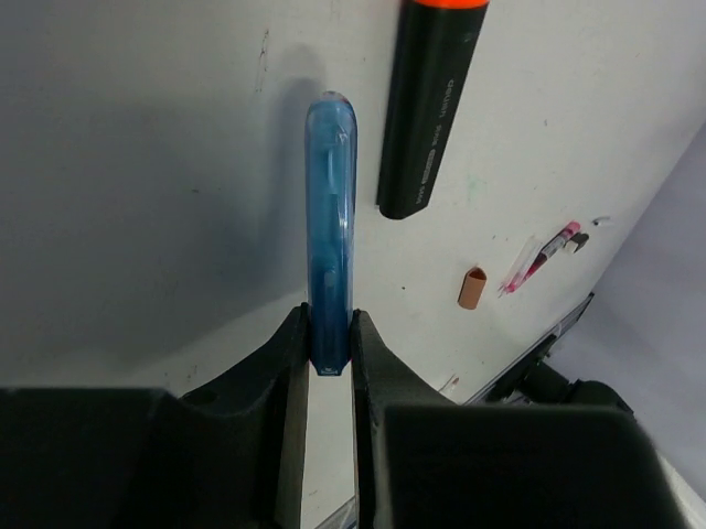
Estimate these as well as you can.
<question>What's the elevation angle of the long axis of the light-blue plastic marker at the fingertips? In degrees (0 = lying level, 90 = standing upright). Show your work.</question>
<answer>Ends: lower [327, 375]; upper [334, 92]
Axis, upper to lower (right, down, forward): x=-0.05, y=0.89, z=0.46
Up: x=0.67, y=0.53, z=-0.52
Result: 12 degrees</answer>
